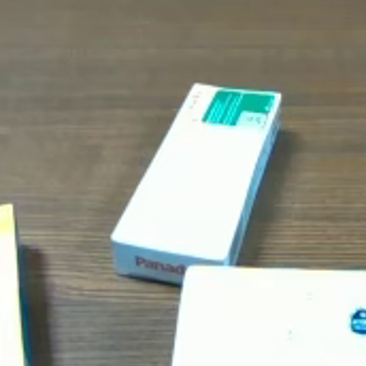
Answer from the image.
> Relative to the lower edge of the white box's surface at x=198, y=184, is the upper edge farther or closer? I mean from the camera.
farther
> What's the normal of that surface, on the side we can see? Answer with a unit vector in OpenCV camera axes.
x=-0.06, y=-0.73, z=-0.68
